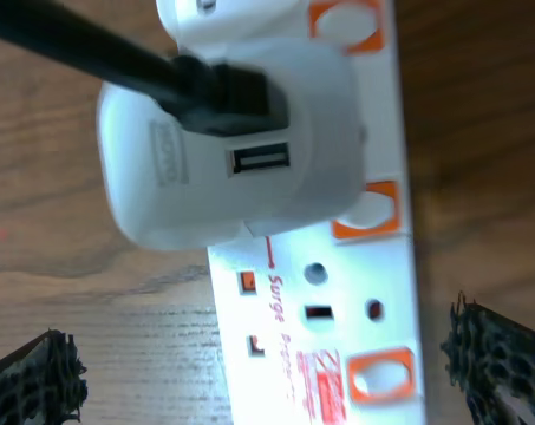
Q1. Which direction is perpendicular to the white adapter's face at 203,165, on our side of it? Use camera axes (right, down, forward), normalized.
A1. [-0.18, 0.17, -0.97]

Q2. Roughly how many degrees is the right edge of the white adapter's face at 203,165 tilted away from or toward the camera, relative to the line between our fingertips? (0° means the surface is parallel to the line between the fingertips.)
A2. 12 degrees toward the camera

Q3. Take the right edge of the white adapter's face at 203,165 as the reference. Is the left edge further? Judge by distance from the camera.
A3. Yes

